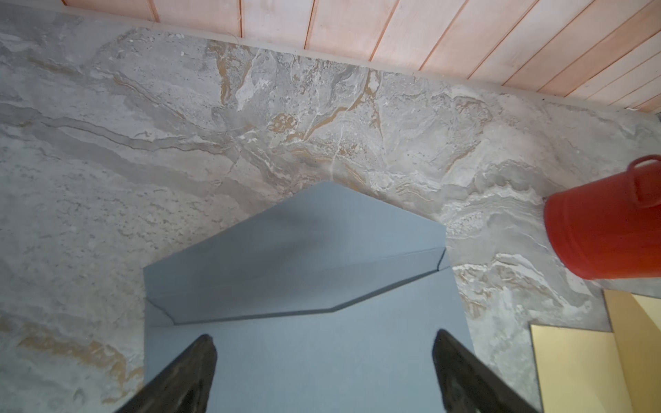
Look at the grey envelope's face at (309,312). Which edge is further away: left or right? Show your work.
Normal (right, down, forward): (0.30, -0.31, -0.90)
Result: the right edge
